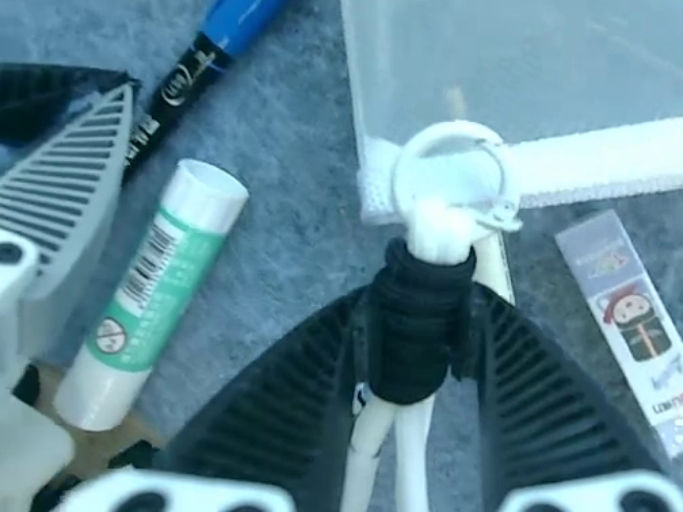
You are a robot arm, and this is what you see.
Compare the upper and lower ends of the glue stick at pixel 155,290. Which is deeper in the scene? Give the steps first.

Ends: upper 220,169; lower 82,430
Axis, lower to upper (right, down, forward): [0.46, -0.84, -0.29]
Result: The lower end

